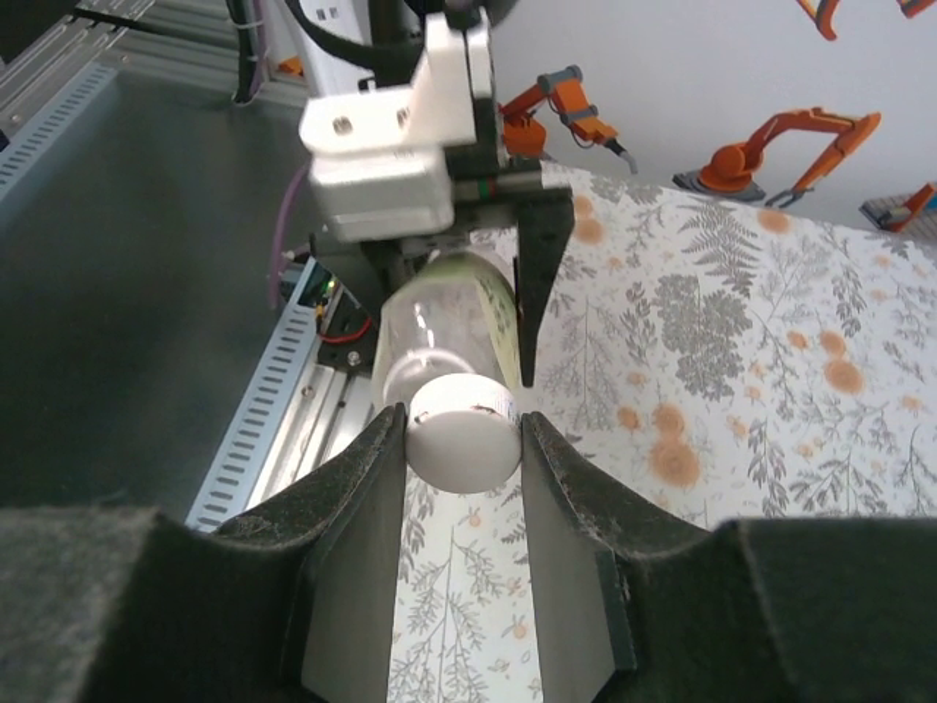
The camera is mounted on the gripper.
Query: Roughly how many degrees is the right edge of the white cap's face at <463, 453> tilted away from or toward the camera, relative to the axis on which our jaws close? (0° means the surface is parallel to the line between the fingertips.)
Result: away by 1 degree
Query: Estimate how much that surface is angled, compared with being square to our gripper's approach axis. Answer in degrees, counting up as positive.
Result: 17
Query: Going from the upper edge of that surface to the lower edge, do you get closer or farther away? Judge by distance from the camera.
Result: farther away
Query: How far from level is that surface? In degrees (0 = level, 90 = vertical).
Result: 65 degrees
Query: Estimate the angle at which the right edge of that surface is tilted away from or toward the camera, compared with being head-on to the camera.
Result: 0 degrees
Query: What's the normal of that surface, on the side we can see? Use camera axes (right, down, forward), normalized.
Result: x=0.01, y=0.54, z=-0.84
